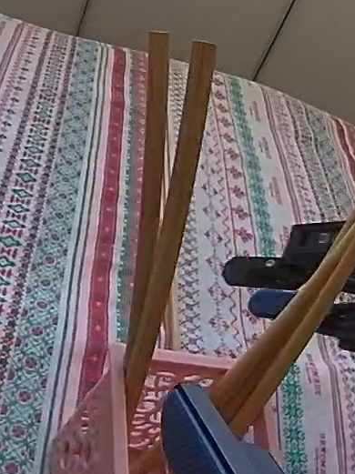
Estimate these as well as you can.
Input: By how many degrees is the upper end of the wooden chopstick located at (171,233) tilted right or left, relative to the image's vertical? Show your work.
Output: Ends: upper (206,42); lower (122,422)
Result: right by 12 degrees
